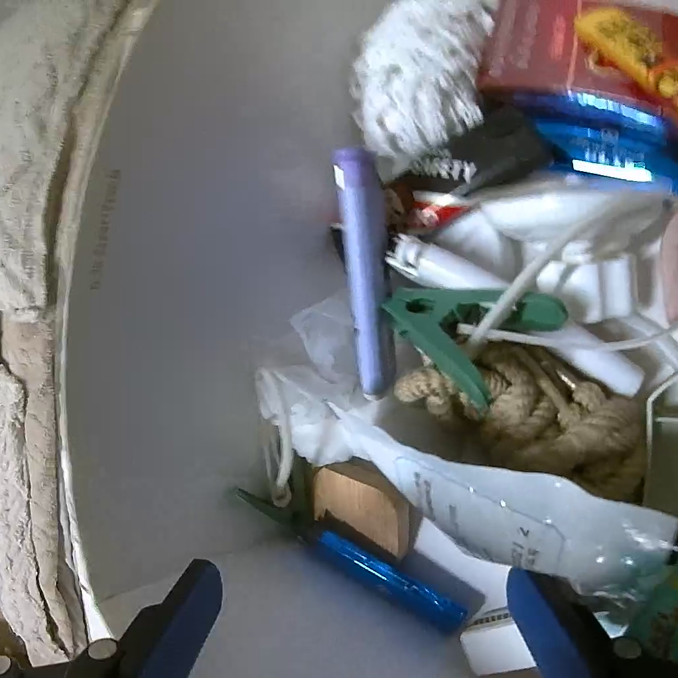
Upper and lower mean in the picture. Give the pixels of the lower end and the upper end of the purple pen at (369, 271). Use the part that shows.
(378, 397) and (357, 147)
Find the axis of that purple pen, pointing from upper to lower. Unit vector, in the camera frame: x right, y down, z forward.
[0.10, 0.98, 0.18]
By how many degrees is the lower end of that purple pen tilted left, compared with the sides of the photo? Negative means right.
-5
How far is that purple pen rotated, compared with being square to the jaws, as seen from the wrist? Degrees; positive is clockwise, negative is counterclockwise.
-6
